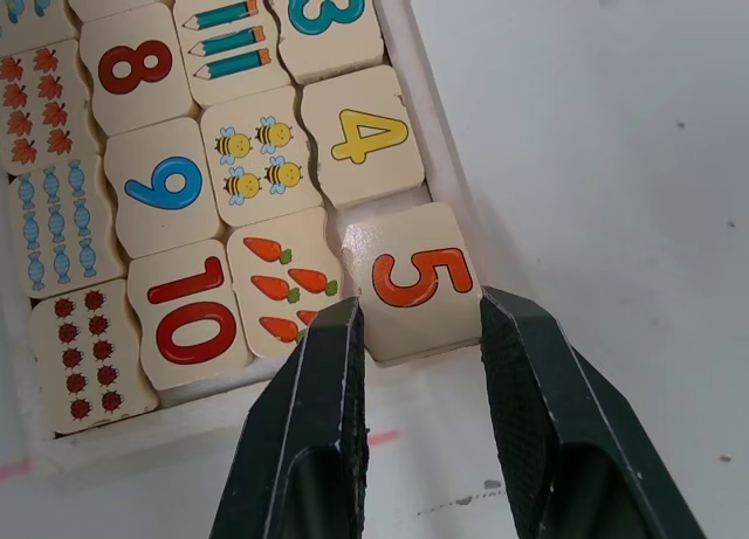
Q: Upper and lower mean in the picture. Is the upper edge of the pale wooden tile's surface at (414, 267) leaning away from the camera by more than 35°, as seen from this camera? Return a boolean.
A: False
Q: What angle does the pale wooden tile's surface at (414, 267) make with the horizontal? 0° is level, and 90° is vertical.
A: 18°.
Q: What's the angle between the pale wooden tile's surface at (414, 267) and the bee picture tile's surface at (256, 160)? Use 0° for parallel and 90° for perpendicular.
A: 16°.
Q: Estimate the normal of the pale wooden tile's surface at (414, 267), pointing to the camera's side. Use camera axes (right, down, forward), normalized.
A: [-0.10, -0.37, -0.92]
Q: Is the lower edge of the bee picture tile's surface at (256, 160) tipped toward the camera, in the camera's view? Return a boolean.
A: True
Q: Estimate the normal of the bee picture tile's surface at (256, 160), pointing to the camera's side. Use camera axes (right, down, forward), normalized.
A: [-0.02, -0.11, -0.99]
